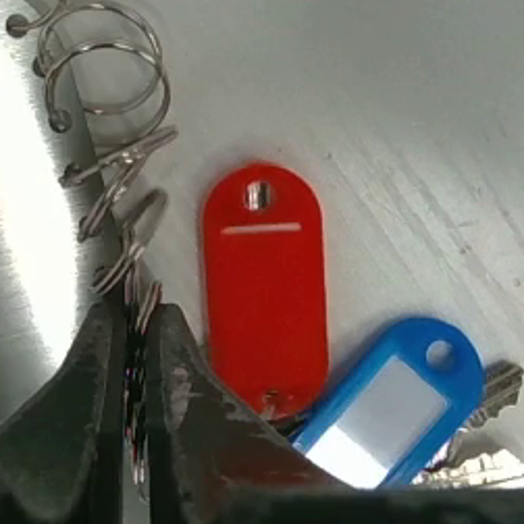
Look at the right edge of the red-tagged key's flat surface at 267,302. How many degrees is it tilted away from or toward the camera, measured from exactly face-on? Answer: Away by 7 degrees
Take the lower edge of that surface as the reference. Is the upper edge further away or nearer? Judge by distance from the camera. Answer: Nearer
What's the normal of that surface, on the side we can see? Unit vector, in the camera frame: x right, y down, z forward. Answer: x=0.11, y=0.20, z=-0.97
